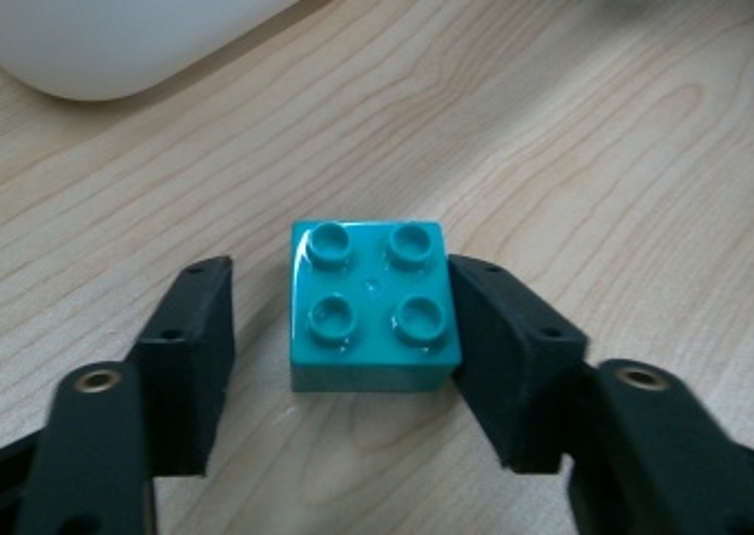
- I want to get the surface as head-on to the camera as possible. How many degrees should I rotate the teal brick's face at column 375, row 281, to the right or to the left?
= Turn it 10° to the left
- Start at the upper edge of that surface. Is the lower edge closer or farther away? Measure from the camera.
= Closer
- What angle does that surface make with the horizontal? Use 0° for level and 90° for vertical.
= 2°
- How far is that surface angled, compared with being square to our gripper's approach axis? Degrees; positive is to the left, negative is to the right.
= -1
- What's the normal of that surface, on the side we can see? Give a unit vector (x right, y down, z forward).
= x=0.16, y=-0.46, z=-0.87
